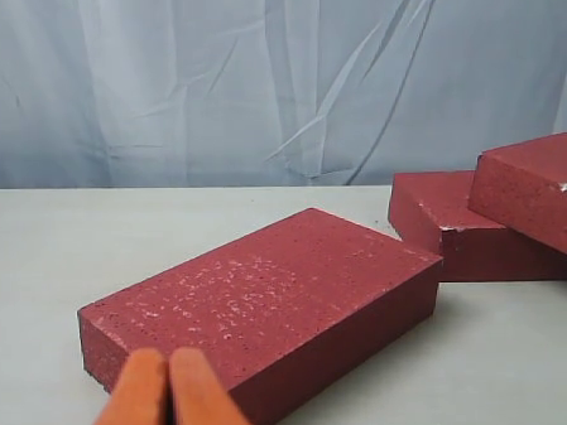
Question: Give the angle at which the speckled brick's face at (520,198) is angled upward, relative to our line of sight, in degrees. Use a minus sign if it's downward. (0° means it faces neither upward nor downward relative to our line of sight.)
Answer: -14

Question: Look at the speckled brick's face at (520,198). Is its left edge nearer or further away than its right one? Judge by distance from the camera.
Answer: further away

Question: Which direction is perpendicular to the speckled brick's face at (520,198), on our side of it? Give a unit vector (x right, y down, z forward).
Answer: [-0.85, 0.20, -0.50]

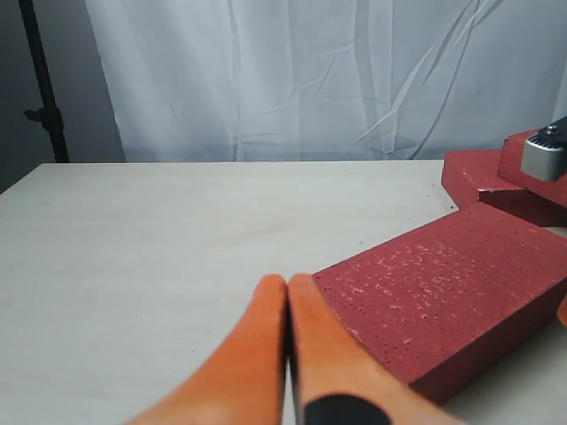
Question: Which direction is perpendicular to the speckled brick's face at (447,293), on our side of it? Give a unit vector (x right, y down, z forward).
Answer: [-0.02, -0.87, -0.50]

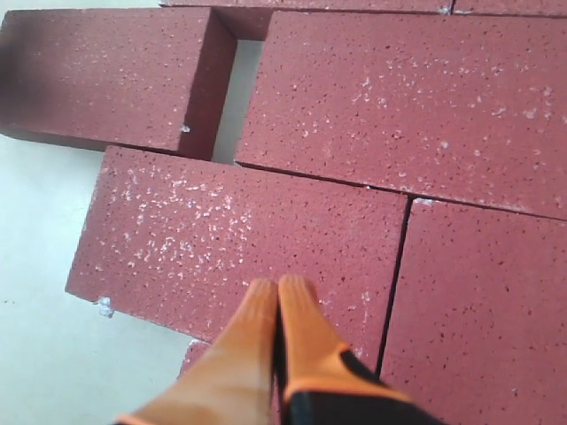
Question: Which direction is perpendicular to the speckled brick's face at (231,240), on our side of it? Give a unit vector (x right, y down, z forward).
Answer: [-0.35, -0.16, -0.92]

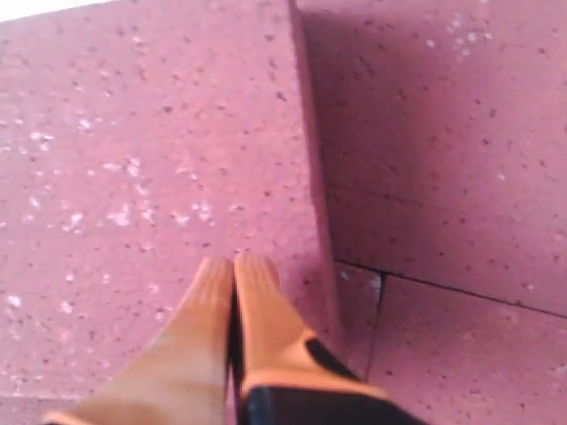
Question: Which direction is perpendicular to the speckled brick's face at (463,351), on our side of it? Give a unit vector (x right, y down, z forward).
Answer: [-0.14, 0.25, -0.96]

